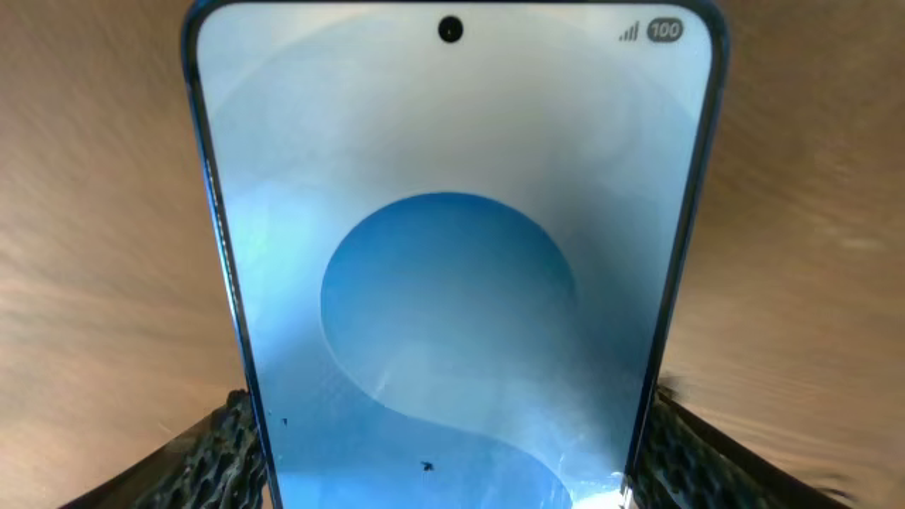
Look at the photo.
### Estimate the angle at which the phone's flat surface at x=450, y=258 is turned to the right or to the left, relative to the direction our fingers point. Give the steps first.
Normal (right, down, forward): (-0.04, 0.38, -0.92)
Fingers: (0.00, -0.44, 0.90)
Result: to the left by 2°

